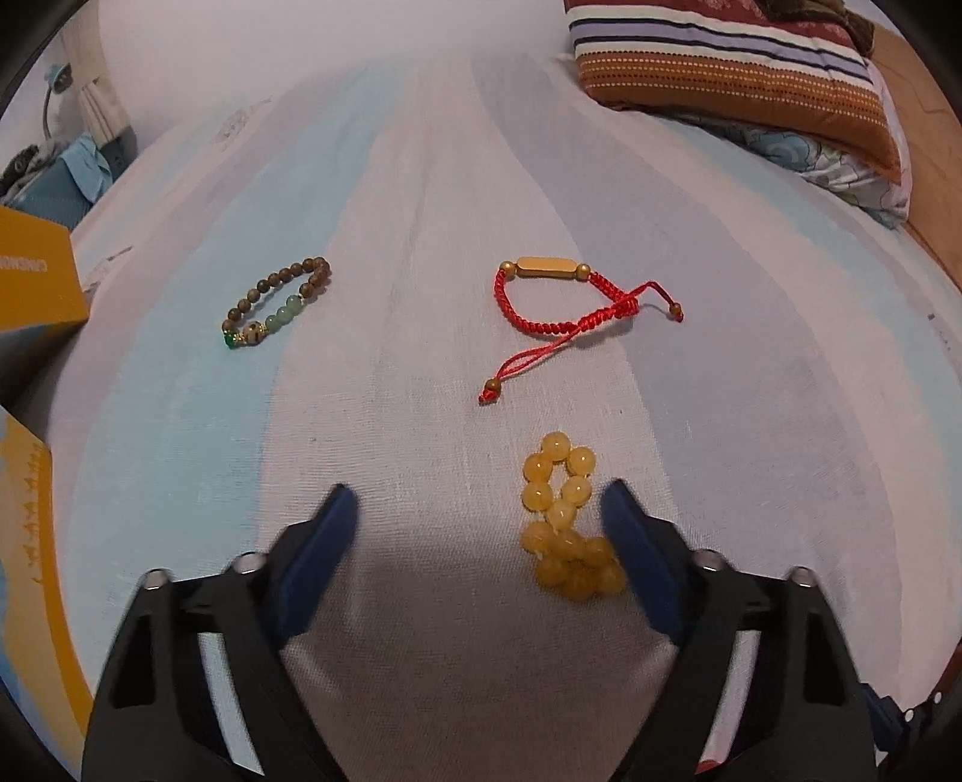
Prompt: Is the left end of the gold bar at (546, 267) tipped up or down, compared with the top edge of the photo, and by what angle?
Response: 2 degrees up

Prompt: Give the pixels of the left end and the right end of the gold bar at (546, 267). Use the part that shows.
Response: (516, 266) and (577, 269)

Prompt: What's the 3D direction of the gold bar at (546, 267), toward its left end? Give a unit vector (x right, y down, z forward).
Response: [-1.00, -0.02, 0.05]

